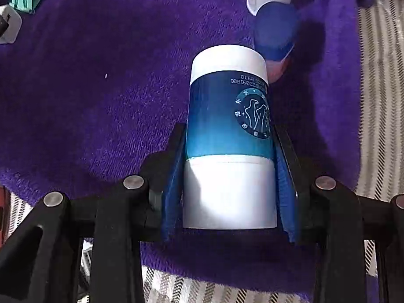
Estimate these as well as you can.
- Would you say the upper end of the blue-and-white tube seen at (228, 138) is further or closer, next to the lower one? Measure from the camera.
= Further
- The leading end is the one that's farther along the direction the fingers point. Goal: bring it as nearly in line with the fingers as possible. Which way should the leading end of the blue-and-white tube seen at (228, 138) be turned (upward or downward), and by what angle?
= Turn it down by 44 degrees
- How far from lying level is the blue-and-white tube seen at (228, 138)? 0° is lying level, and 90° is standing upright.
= 3 degrees
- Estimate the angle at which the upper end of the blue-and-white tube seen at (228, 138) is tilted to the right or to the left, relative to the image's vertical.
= Right by 1 degree
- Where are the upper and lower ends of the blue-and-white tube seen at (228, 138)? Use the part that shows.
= (229, 45) and (227, 229)
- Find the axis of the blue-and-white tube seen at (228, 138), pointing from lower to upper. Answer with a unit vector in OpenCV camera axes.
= [0.04, -0.98, 0.20]
